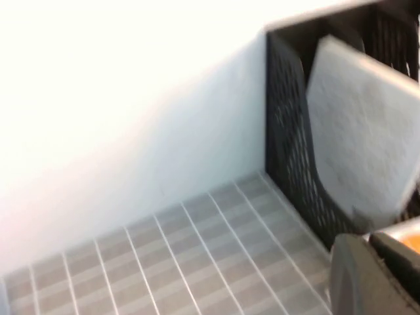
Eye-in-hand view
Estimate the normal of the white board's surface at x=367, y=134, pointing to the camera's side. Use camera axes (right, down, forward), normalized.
[-0.91, 0.27, -0.33]
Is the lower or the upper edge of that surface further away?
Lower
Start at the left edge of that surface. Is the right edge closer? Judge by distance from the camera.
Yes
